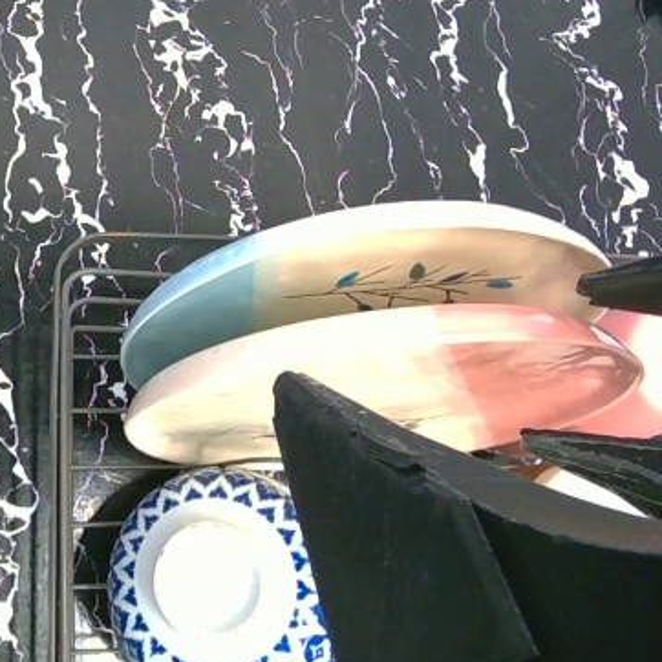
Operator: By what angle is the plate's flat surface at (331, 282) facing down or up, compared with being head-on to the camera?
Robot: down by 60°
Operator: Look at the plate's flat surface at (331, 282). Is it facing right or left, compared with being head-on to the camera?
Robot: right
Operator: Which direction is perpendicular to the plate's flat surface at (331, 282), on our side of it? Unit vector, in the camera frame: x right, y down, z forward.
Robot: x=0.22, y=0.88, z=-0.43
